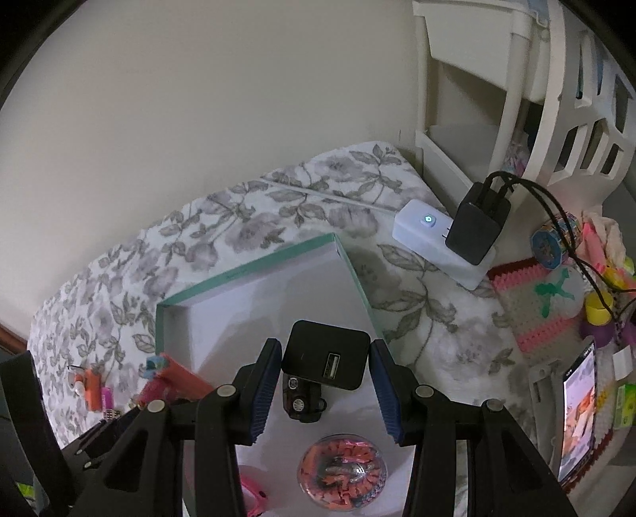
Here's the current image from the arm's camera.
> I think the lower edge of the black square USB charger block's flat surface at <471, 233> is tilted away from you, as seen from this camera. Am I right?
yes
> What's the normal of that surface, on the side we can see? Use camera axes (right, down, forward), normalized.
x=-0.68, y=0.67, z=-0.28
